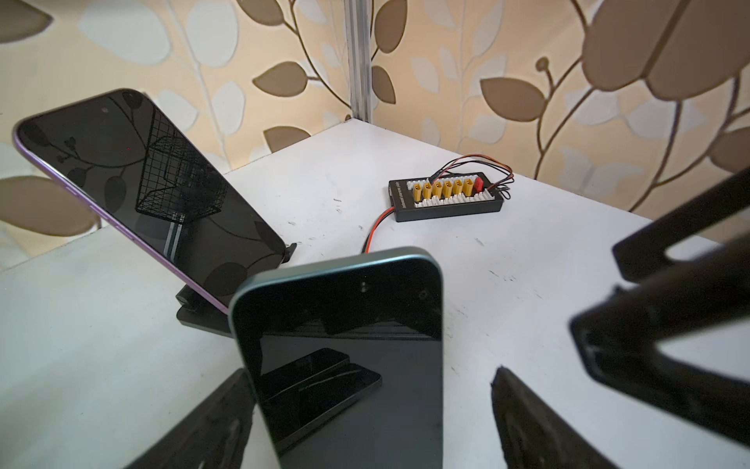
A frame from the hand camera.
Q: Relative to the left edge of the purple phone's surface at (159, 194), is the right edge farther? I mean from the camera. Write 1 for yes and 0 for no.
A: 1
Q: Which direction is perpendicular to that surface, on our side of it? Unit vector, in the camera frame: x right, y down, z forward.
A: [0.80, -0.27, -0.53]
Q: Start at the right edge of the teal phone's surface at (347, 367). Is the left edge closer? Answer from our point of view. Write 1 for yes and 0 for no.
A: 1
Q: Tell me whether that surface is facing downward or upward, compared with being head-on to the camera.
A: down
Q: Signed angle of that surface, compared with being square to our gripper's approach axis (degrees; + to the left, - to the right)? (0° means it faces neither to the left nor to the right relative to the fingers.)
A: -10
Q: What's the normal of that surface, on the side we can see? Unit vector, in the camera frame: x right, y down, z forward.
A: [0.19, 0.36, -0.91]
